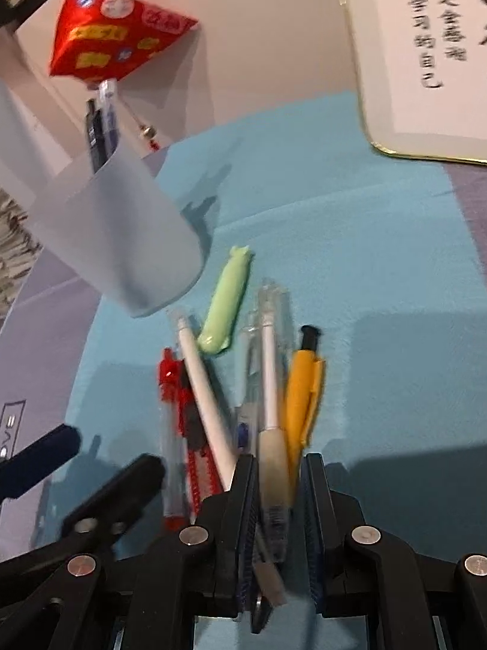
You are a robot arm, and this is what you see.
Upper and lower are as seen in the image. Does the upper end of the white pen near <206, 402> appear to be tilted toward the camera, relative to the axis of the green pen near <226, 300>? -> No.
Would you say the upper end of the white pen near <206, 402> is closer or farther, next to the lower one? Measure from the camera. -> Farther.
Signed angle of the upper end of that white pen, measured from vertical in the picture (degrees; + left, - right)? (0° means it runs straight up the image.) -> 18
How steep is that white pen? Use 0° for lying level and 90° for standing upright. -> 1°.
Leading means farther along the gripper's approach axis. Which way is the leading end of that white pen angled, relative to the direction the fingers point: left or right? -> Left.
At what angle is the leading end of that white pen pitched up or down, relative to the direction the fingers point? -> 38° up.
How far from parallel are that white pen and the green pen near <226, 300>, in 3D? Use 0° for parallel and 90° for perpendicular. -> 37°.
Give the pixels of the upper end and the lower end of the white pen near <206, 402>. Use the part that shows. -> <180, 318> and <236, 486>
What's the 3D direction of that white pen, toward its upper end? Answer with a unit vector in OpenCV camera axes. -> [-0.31, -0.66, 0.68]
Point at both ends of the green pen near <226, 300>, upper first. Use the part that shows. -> <244, 245> and <209, 356>
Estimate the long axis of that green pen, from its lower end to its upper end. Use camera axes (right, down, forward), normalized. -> [0.24, -0.87, 0.44]
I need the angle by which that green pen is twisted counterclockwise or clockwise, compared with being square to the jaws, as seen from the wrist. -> 14° clockwise.
